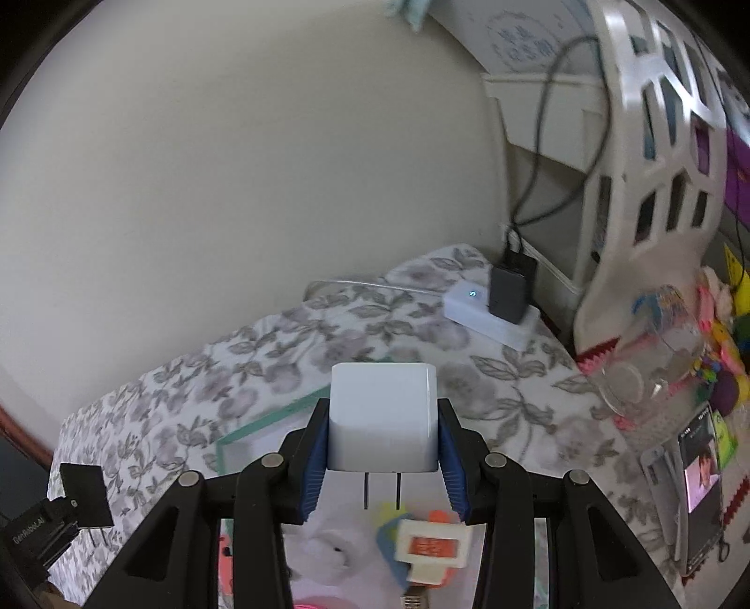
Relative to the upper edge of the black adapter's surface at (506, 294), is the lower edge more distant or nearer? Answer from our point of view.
More distant.

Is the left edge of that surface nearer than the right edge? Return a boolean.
False

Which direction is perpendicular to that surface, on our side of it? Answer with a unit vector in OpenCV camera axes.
[-0.63, 0.61, -0.47]

